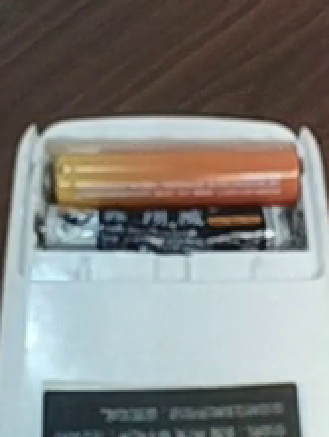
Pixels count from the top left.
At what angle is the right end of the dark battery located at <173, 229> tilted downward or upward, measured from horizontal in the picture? 0 deg.
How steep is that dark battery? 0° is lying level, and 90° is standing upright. 18 deg.
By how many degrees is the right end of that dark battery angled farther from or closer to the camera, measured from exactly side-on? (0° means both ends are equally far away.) Farther by 3 deg.
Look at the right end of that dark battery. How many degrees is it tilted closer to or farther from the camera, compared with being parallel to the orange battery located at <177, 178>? Farther by 1 deg.
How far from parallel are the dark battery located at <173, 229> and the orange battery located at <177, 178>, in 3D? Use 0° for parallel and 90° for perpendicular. 1 deg.
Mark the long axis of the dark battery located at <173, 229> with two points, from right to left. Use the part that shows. <302, 228> and <44, 229>
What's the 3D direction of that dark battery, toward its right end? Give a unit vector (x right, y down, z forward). [1.00, 0.00, 0.03]
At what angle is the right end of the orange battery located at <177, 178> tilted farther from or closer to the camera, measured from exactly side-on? Farther by 3 deg.
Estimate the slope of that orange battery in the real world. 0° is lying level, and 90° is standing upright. 18 deg.
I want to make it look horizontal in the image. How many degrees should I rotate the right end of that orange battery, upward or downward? 0 deg.
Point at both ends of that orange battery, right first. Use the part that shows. <300, 177> and <54, 178>
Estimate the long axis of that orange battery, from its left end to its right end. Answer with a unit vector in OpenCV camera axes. [1.00, -0.01, 0.02]
